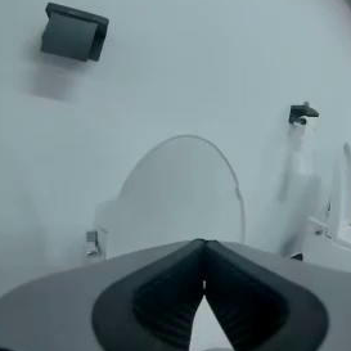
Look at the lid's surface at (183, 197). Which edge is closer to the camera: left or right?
left
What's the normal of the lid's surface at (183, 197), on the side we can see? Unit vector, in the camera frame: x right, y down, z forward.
[0.42, 0.04, -0.91]
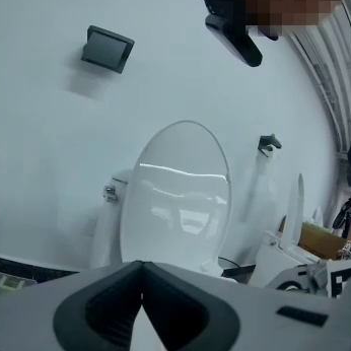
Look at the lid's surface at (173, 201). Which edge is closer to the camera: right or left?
left
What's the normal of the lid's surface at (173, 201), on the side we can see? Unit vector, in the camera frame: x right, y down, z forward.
[0.56, -0.05, -0.83]
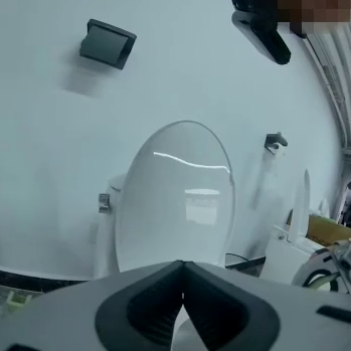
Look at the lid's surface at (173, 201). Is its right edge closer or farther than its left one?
farther
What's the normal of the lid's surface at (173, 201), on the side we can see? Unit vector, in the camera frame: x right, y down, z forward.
[0.49, -0.05, -0.87]
